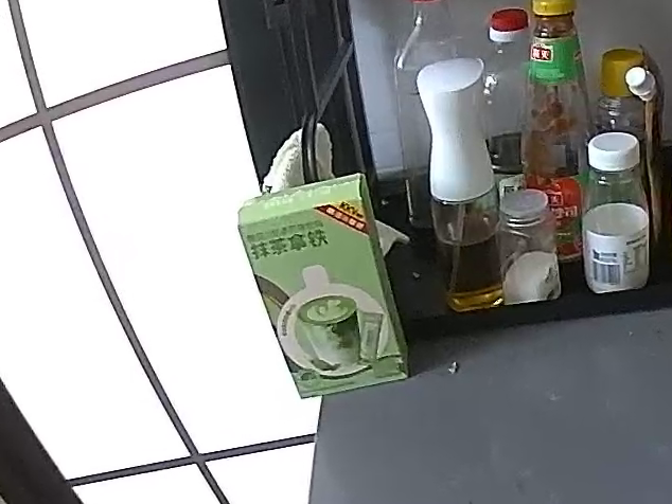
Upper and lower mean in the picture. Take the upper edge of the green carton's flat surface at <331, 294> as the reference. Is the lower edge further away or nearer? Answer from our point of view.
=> Further away.
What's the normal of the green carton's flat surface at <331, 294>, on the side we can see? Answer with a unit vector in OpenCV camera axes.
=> (-0.08, 0.53, -0.84)
